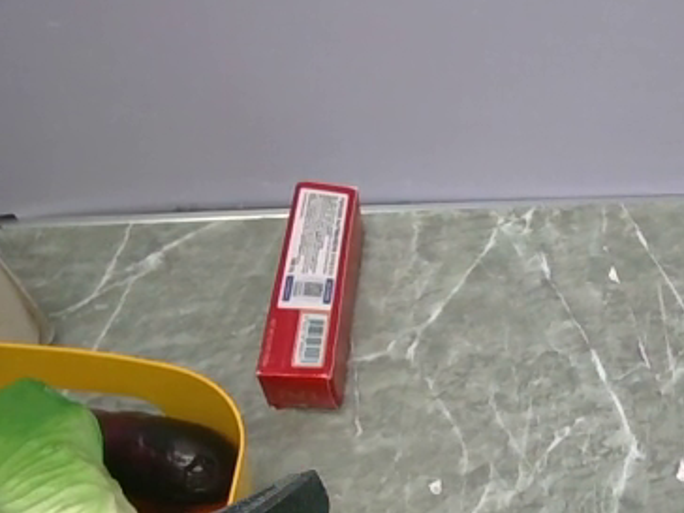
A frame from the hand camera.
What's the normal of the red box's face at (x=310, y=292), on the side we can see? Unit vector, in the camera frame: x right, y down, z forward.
(-0.03, -0.69, -0.72)
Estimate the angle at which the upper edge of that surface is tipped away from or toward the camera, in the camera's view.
Away by 41 deg.
